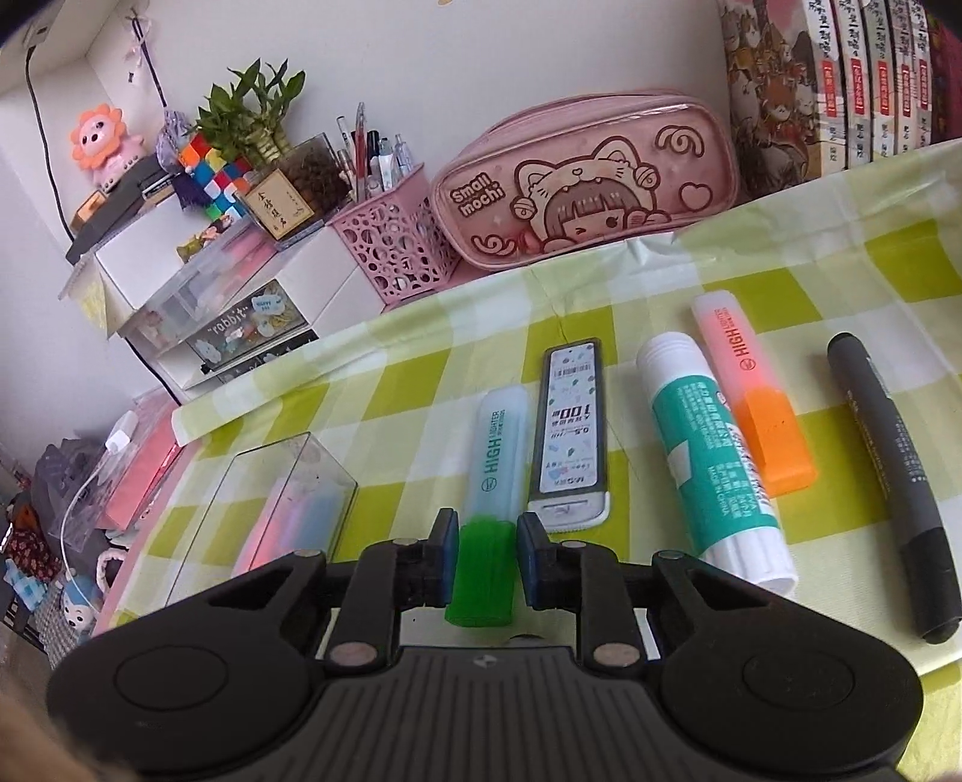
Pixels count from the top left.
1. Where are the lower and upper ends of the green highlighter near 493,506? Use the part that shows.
480,628 and 506,383
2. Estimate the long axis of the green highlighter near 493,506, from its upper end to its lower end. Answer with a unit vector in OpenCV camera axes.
(-0.10, 0.67, -0.73)
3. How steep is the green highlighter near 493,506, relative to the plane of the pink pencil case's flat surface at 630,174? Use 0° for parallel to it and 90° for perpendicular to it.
86 degrees
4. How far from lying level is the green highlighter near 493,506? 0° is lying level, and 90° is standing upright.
0 degrees
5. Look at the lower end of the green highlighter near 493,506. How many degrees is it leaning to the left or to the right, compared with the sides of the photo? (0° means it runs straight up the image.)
to the left by 6 degrees
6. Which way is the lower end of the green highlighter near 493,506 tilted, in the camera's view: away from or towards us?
towards us
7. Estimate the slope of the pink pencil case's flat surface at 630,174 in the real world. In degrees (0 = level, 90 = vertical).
87 degrees
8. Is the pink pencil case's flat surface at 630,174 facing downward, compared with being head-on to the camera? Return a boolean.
true
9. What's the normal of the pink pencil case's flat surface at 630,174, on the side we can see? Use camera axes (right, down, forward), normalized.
(-0.13, 0.63, -0.77)
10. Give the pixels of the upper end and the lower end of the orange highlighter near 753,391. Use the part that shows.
703,293 and 793,493
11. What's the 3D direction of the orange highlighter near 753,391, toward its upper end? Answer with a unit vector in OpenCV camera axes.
(0.11, -0.67, 0.73)
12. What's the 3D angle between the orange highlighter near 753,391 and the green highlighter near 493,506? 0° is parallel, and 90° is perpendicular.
0 degrees
